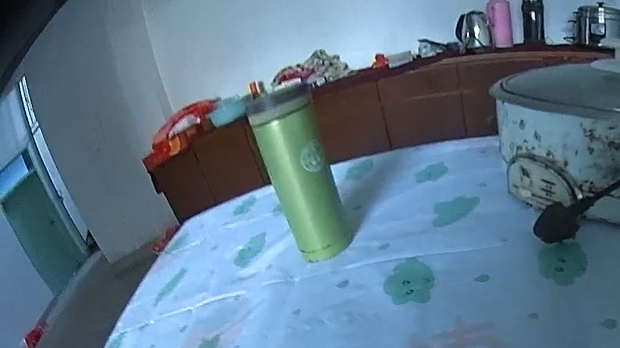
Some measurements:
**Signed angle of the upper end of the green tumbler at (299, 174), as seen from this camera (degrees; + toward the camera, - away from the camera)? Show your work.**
Ends: upper (275, 89); lower (329, 258)
Axis, lower to upper (right, down, forward): (-0.32, -0.90, -0.30)
Result: 18

